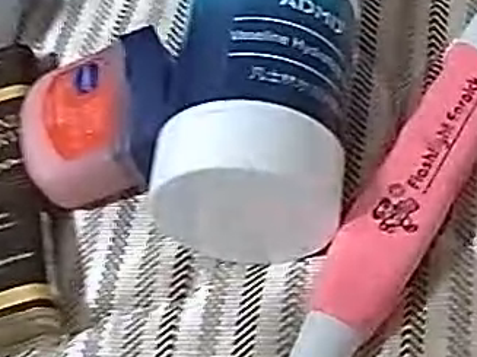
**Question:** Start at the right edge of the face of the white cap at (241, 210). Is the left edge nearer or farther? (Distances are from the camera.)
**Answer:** Farther.

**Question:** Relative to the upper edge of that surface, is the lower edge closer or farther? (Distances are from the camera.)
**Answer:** Farther.

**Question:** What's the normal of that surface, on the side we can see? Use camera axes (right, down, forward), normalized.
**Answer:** [-0.13, 0.82, -0.56]

